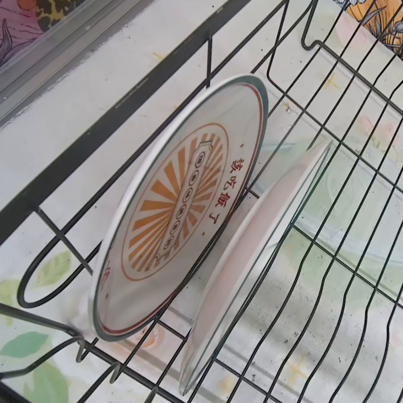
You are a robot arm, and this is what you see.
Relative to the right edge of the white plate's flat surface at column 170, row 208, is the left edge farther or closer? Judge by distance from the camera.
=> Closer
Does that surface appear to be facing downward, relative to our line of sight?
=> Yes
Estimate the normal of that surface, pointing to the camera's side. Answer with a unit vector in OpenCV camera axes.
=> (0.82, 0.48, -0.32)
